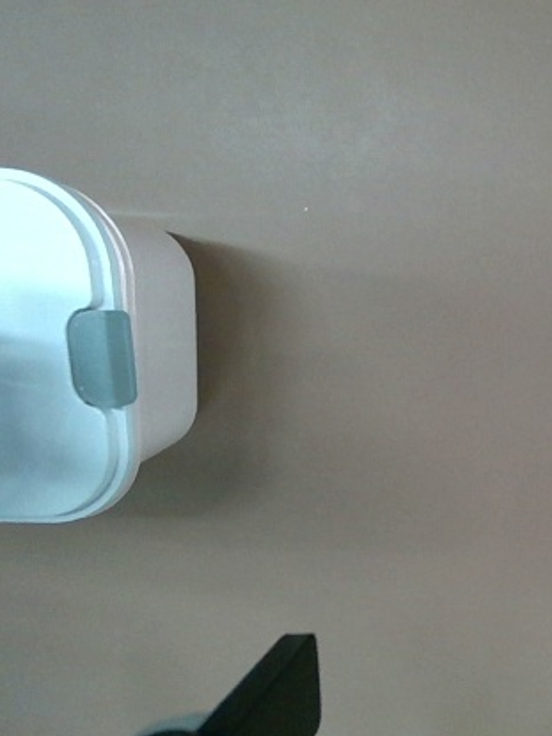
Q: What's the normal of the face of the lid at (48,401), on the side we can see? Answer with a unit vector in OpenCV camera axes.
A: (-0.31, 0.18, -0.93)
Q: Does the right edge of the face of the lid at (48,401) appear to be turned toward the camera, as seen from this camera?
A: Yes.
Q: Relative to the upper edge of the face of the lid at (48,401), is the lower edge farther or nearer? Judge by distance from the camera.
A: Farther.
